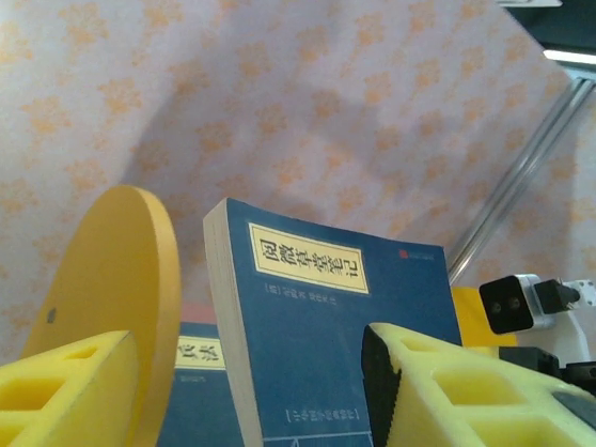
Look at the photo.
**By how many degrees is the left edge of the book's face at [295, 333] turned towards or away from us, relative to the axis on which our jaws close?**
Towards by 37°.

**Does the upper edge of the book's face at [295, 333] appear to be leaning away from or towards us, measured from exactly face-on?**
Away.

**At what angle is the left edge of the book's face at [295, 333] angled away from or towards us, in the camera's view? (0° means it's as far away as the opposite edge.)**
Towards by 43°.

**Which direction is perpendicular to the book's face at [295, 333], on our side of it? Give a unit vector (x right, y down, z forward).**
x=0.64, y=-0.52, z=-0.57

